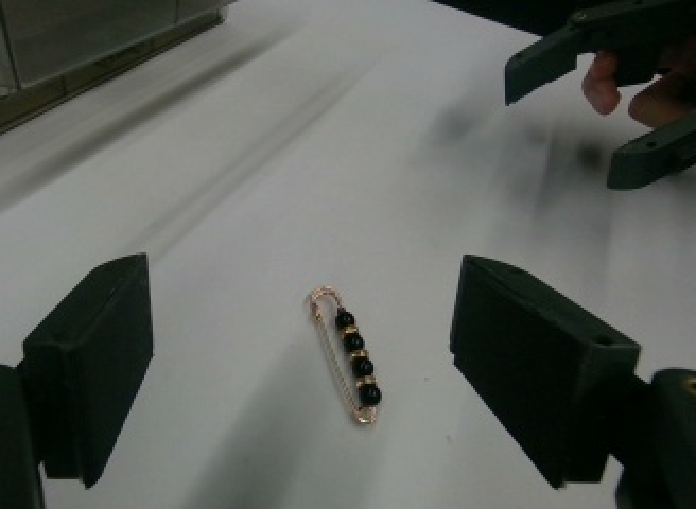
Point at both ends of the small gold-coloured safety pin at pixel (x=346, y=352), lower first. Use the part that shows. (x=373, y=423) and (x=320, y=286)
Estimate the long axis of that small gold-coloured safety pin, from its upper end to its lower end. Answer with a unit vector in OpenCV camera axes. x=0.34, y=0.74, z=-0.58
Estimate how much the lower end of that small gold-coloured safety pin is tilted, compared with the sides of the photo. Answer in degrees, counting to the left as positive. -21
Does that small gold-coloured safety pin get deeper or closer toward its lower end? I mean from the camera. Closer.
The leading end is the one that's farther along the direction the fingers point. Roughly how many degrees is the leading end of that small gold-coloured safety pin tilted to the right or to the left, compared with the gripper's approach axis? 16 degrees left.
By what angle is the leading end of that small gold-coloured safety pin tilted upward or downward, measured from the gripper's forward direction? 32 degrees up.
